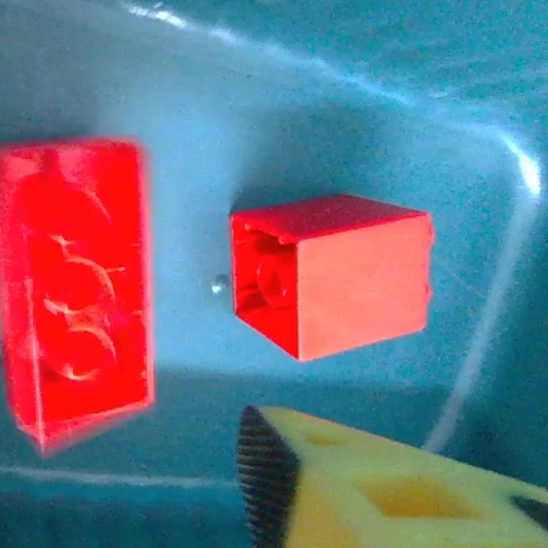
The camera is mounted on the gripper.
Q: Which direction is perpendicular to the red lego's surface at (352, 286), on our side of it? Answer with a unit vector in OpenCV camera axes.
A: (0.53, 0.27, -0.80)
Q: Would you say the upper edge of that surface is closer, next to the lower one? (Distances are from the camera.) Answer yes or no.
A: yes
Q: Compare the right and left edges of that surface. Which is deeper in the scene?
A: right
